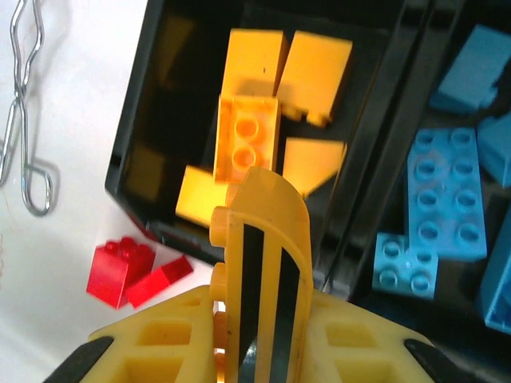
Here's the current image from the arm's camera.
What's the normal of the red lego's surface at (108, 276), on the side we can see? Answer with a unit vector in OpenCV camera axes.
(-0.31, 0.05, -0.95)
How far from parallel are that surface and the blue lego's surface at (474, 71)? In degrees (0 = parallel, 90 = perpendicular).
1°
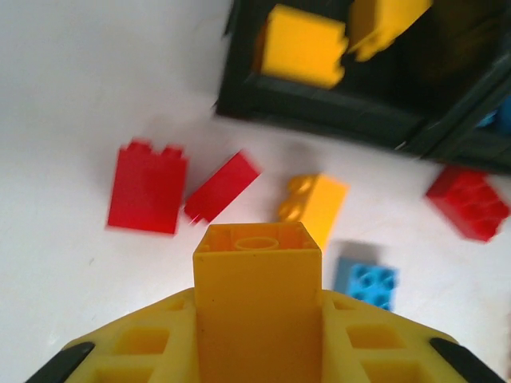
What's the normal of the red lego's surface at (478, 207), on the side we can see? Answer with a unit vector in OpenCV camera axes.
(0.20, 0.07, -0.98)
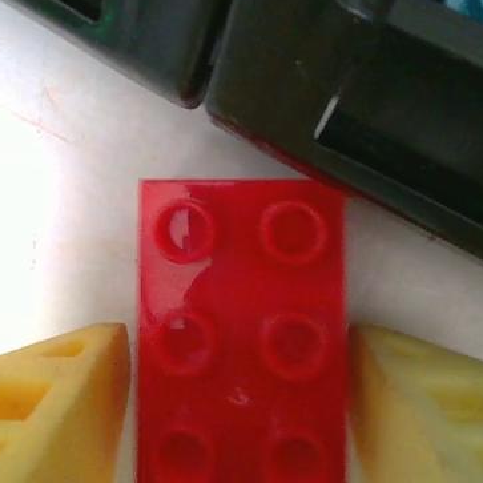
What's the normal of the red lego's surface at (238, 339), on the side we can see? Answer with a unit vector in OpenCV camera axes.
(-0.02, 0.11, -0.99)
